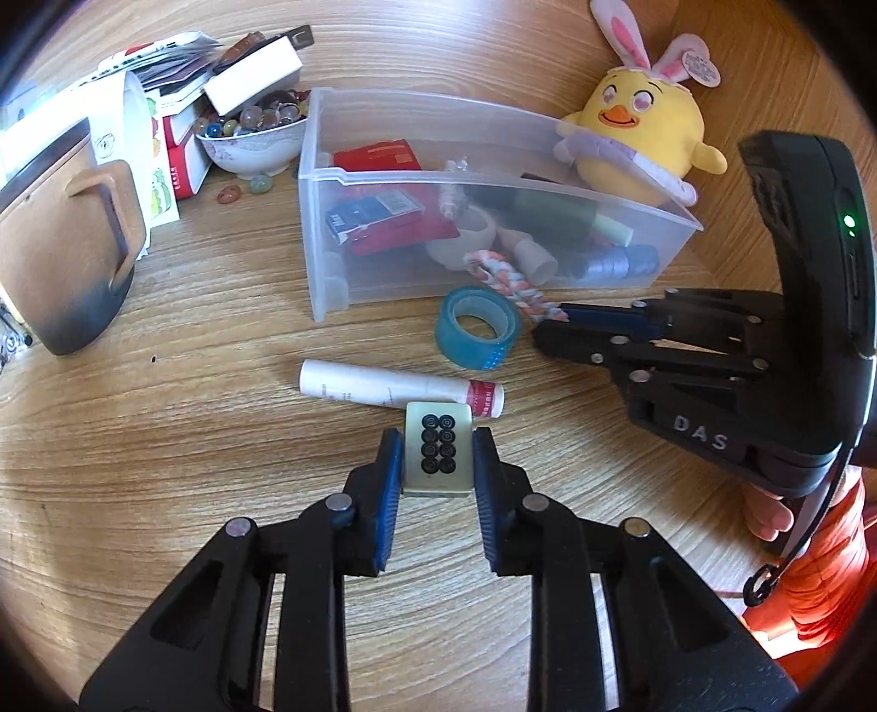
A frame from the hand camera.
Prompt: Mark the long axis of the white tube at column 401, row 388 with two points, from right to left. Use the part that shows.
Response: column 504, row 396 and column 299, row 378

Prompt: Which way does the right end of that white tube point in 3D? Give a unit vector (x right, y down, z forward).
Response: [0.99, 0.09, 0.12]

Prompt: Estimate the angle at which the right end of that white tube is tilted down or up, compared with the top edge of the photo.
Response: 5 deg down

